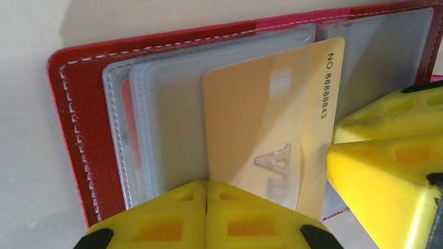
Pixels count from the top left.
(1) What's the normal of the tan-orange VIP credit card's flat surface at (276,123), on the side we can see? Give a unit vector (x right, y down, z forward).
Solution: [0.50, 0.42, -0.75]
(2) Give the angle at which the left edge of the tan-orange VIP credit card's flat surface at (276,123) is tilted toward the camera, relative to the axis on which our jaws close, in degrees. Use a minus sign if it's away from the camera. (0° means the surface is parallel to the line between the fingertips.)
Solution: 27
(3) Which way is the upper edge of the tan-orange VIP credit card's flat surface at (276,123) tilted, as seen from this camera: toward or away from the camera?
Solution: Toward the camera
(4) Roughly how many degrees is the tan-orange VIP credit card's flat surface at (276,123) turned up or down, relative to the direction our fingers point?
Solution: 4° up
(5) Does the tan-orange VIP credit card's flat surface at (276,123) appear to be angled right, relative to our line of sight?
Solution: Yep
